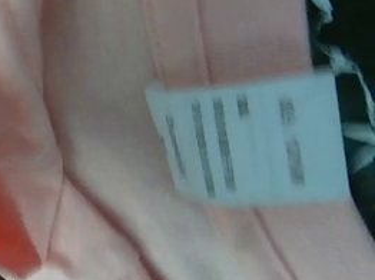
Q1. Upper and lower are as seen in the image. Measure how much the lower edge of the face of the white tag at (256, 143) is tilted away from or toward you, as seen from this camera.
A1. away by 31 degrees

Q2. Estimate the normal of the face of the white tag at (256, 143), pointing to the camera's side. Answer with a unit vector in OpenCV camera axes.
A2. (-0.19, 0.51, -0.84)

